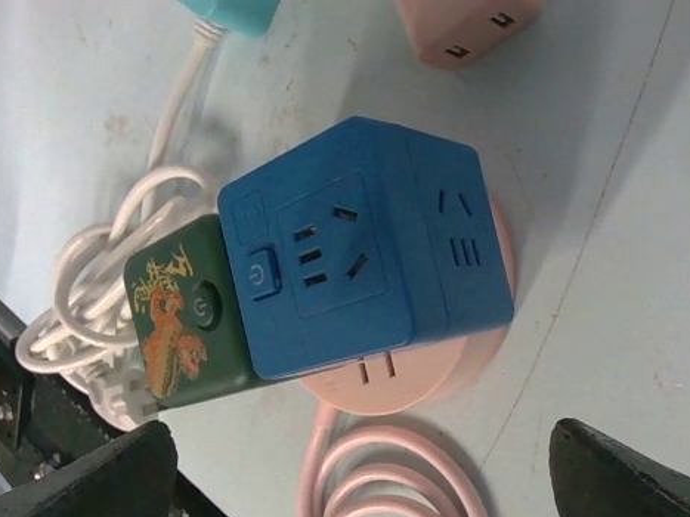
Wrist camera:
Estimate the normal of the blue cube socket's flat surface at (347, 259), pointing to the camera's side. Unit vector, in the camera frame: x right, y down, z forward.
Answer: [-0.62, 0.00, -0.78]
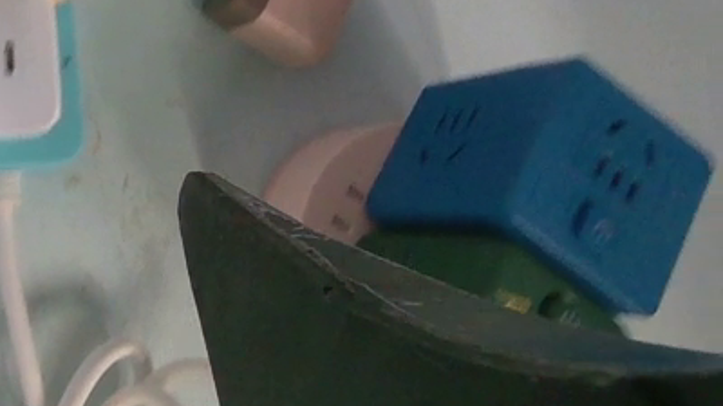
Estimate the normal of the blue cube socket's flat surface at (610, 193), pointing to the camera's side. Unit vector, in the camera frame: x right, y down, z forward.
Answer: [0.62, -0.05, -0.78]
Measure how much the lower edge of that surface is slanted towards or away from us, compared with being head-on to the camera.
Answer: Towards us by 6°
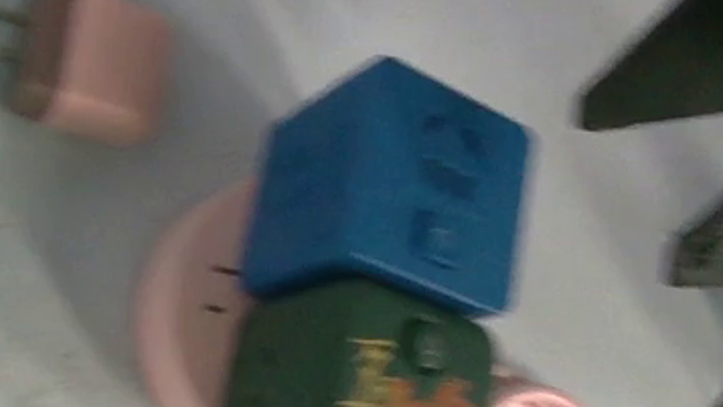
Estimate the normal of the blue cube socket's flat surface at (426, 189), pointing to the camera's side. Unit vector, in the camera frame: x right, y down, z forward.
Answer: [0.57, -0.25, -0.78]
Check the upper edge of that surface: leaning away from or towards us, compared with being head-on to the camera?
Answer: Away from us
